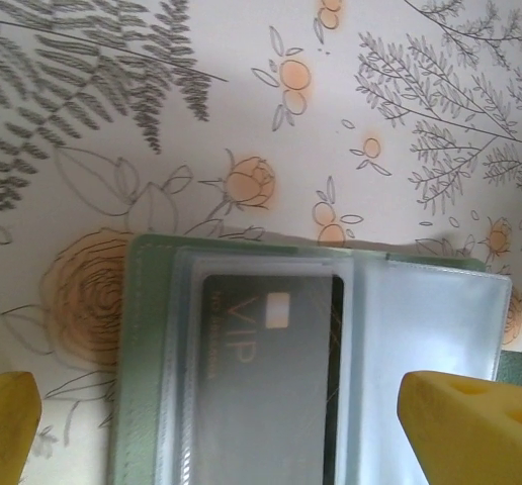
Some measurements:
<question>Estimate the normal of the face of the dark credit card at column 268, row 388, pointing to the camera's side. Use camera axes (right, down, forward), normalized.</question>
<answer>x=0.53, y=0.01, z=-0.85</answer>
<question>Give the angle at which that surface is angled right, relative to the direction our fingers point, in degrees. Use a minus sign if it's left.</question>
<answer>30</answer>
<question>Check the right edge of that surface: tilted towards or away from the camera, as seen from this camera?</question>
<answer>Away.</answer>
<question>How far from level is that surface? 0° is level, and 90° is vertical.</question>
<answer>3°.</answer>
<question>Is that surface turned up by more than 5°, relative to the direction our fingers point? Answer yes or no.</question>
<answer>Yes.</answer>
